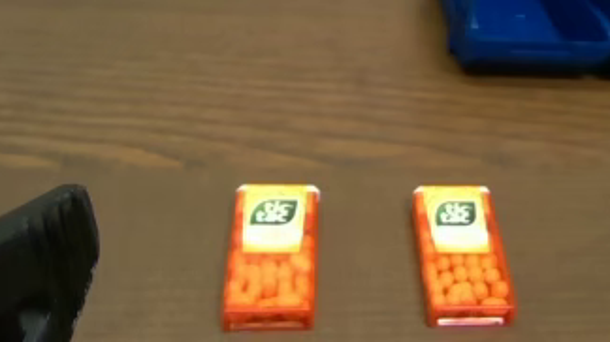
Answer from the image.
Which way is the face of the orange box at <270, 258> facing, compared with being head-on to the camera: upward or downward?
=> up
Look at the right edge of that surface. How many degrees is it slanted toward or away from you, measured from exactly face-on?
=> 4° toward
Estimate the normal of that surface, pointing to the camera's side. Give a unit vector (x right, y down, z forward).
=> [-0.02, -0.58, -0.81]
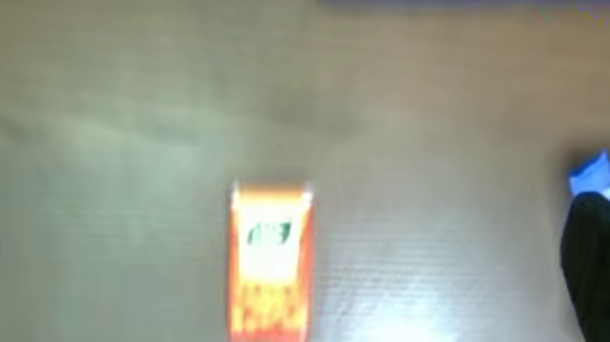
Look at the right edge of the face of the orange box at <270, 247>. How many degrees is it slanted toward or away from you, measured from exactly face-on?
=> 7° toward
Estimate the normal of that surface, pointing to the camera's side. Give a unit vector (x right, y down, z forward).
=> [-0.07, 0.00, -1.00]
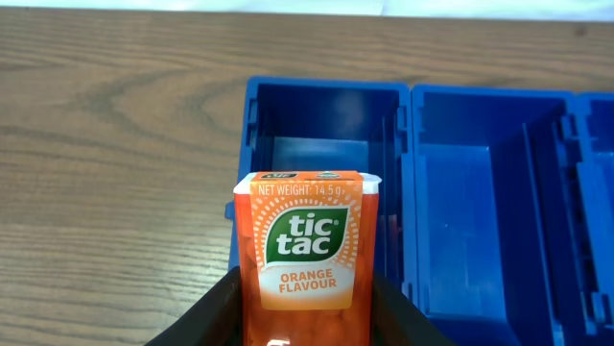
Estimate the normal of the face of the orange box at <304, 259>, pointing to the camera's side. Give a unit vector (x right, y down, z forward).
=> [0.00, 0.16, -0.99]
